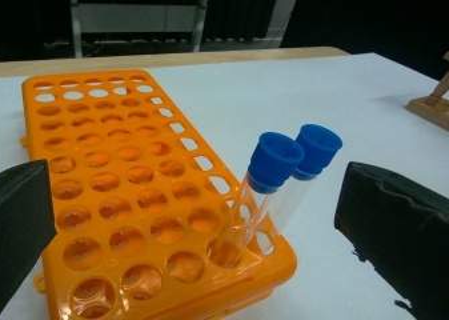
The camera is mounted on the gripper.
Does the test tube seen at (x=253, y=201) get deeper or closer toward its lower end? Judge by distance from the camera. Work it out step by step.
Ends: lower (x=219, y=265); upper (x=287, y=137)
Axis, upper to lower (right, down, forward): (-0.24, 0.70, 0.67)
Result: deeper
